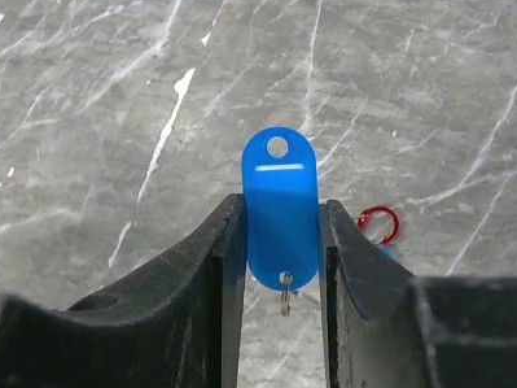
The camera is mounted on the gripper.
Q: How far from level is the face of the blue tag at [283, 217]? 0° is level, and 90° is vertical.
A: 25°
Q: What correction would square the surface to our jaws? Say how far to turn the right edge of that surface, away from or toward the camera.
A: turn it 2° away from the camera
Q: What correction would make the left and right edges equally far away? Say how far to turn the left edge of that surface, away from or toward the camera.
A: turn it 5° toward the camera
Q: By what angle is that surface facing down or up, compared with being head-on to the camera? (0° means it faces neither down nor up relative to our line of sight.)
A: 13° down
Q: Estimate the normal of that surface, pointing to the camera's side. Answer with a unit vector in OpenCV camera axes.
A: (-0.13, 0.18, -0.98)
